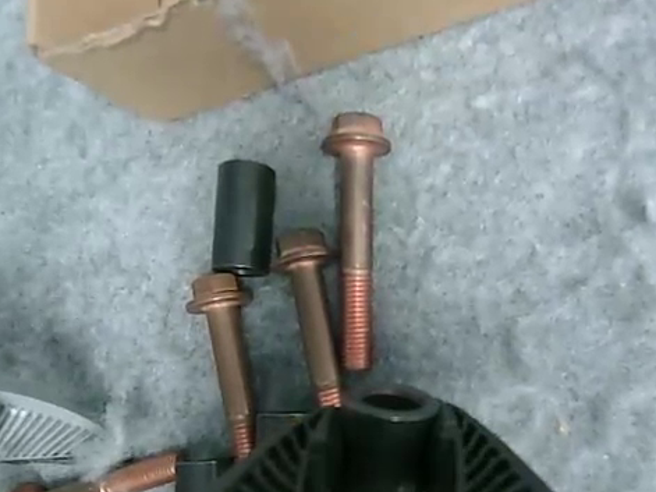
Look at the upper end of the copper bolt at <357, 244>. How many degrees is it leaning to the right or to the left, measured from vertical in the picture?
0°
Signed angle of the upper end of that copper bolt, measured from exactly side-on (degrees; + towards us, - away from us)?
-8
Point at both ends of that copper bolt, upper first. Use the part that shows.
<356, 113> and <357, 370>
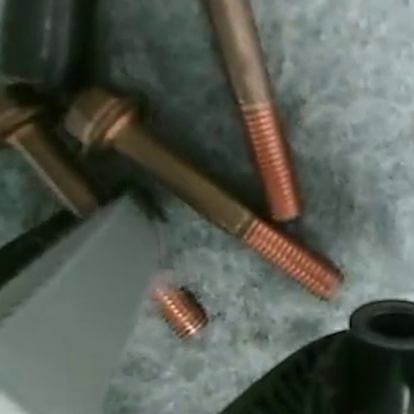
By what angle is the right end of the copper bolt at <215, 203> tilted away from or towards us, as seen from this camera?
7° towards
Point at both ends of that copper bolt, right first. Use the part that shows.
<336, 291> and <75, 99>
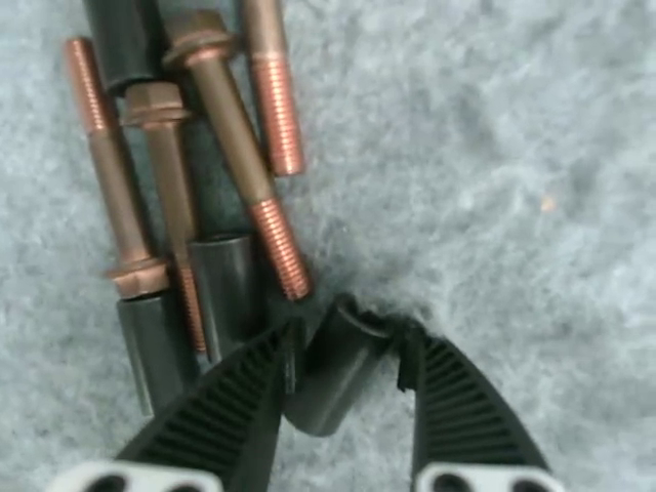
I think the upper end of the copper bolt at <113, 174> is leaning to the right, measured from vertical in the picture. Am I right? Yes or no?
no
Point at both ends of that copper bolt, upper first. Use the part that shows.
<77, 37> and <146, 294>
